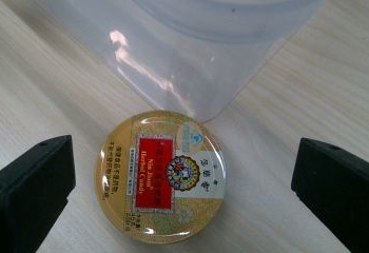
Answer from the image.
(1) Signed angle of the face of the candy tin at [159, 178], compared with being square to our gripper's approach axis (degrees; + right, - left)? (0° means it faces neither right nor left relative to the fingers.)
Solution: 1
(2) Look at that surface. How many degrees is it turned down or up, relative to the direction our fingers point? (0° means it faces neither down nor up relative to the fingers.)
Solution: 36 degrees up
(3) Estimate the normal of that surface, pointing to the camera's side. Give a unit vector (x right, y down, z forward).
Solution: x=0.12, y=-0.31, z=-0.95
